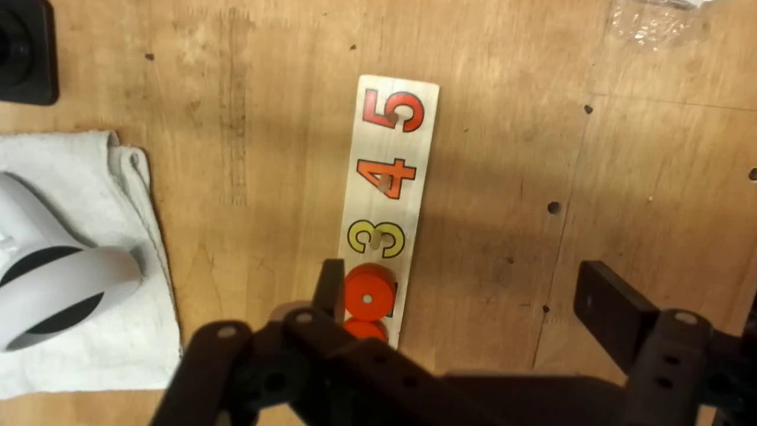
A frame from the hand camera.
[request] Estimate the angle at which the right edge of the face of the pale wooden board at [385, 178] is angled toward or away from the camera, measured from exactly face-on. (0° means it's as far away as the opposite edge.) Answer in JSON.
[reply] {"direction": "toward", "degrees": 5}
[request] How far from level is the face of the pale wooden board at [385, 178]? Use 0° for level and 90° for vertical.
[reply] 2°
